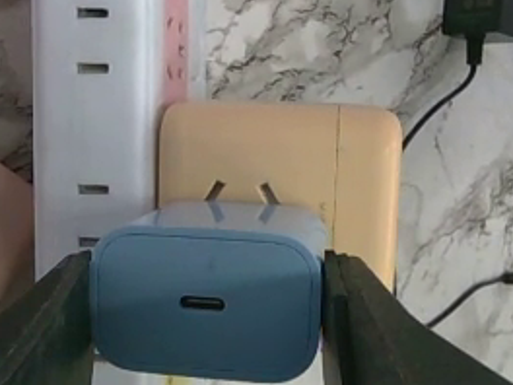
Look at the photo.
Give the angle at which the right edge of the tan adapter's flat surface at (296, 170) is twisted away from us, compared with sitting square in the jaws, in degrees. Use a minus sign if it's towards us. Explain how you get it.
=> Normal (right, down, forward): x=-0.09, y=0.04, z=-0.99
Line between the fingertips: x=1.00, y=0.00, z=0.01
Result: -6
